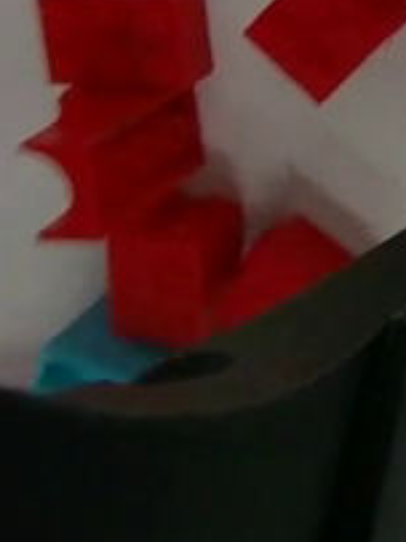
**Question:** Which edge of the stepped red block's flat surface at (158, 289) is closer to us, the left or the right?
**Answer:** the right edge

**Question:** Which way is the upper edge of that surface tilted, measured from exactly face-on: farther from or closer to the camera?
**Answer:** closer to the camera

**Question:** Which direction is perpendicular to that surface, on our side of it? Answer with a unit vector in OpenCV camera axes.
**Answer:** (-0.45, 0.46, -0.77)

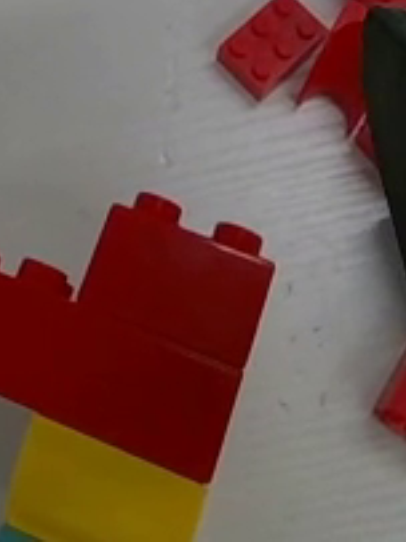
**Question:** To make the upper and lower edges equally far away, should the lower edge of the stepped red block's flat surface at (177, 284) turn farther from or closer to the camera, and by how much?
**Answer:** turn it farther from the camera by 10°

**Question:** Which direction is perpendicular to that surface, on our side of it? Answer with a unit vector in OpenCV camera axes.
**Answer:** (0.05, -0.19, -0.98)

